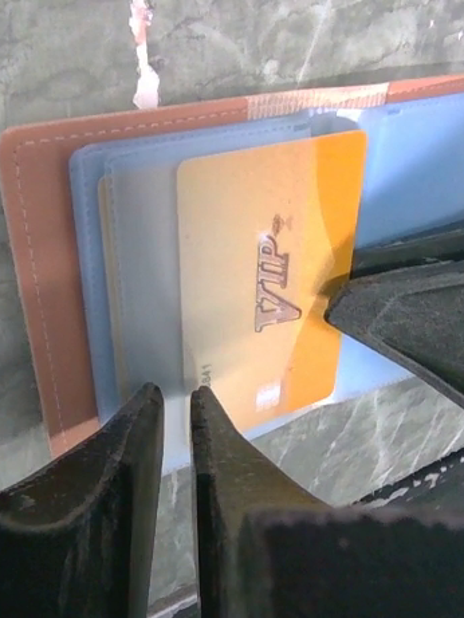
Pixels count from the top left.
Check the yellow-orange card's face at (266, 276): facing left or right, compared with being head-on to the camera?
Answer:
Right
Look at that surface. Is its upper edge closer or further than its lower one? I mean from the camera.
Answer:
Closer
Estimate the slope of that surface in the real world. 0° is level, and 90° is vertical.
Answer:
3°
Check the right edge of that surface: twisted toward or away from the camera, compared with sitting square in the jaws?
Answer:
Away
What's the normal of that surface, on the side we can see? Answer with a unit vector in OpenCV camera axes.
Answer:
[0.49, 0.43, -0.76]
